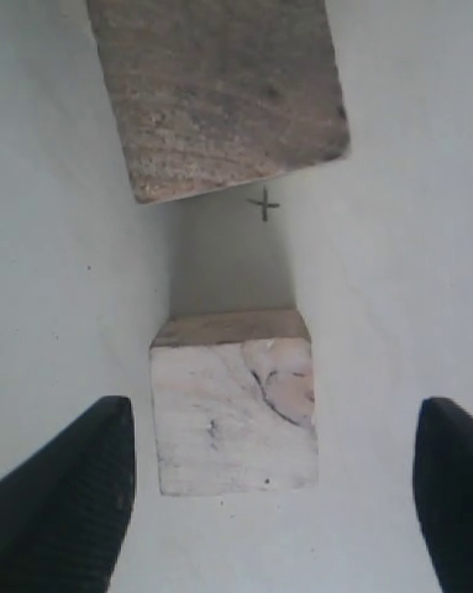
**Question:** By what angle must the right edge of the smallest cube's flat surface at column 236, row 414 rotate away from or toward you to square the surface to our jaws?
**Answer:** 0 degrees

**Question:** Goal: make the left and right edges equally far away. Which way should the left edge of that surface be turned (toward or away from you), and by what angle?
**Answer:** turn it 2 degrees toward me

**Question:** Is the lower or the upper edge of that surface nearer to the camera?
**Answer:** the upper edge

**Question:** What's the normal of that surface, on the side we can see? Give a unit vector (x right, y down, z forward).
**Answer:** x=-0.04, y=0.11, z=-0.99

